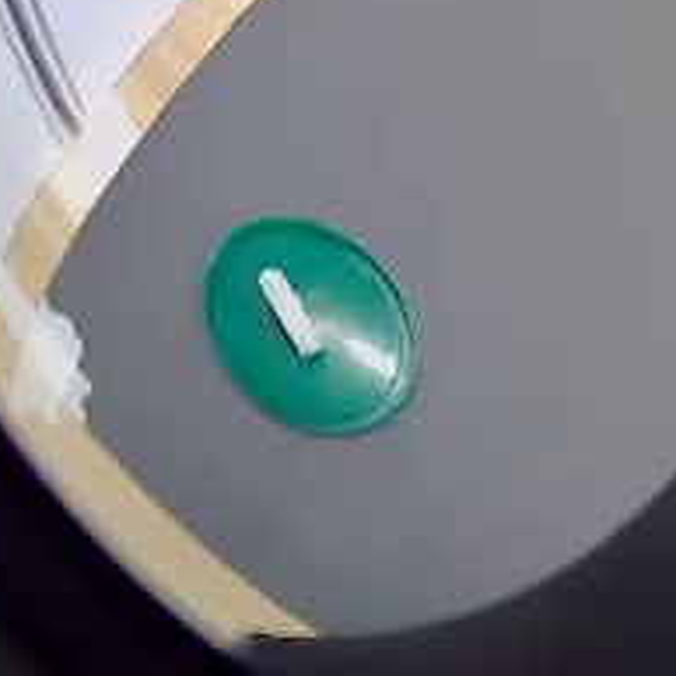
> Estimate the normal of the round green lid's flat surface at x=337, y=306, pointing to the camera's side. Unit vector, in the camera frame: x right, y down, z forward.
x=-0.16, y=-0.32, z=-0.93
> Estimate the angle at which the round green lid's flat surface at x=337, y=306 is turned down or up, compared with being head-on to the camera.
21° up
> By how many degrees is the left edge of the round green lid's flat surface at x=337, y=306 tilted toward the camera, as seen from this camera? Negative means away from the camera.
-9
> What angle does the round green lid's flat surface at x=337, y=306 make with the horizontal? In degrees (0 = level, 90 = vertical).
0°
